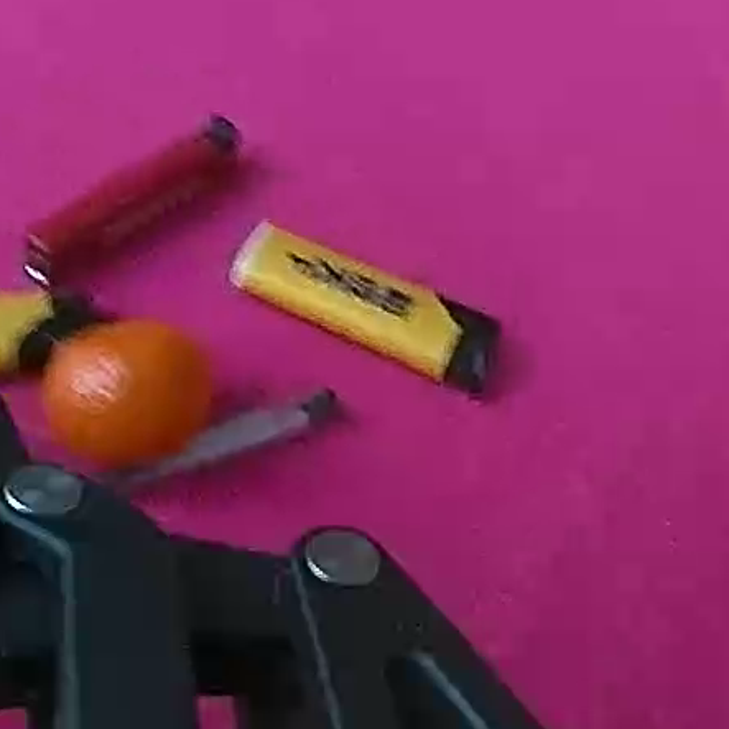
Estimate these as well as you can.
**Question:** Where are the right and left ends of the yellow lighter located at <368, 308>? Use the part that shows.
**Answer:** <495, 368> and <239, 248>

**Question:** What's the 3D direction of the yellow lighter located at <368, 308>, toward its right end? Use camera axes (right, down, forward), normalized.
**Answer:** x=0.89, y=0.44, z=-0.10

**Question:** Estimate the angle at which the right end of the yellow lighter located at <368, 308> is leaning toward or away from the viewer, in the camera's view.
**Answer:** 7 degrees toward the viewer

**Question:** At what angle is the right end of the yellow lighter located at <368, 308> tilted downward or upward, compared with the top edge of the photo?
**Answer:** 25 degrees downward

